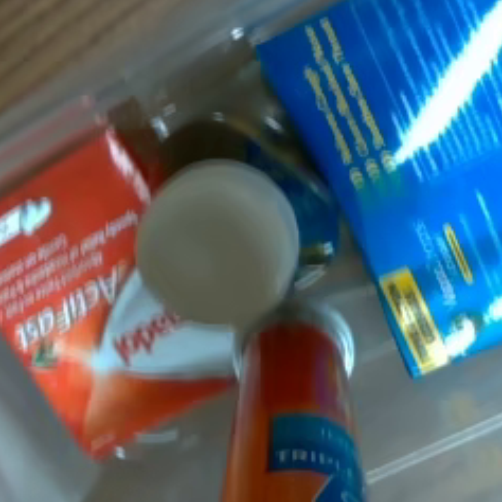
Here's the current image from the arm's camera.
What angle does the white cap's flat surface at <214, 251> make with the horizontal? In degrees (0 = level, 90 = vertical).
1°
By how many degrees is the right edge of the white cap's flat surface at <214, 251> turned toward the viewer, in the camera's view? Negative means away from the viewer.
8
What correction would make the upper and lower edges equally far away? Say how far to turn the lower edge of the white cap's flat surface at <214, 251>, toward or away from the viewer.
Turn it 14° toward the viewer
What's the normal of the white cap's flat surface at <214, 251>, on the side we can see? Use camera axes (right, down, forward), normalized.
x=-0.08, y=0.25, z=-0.97
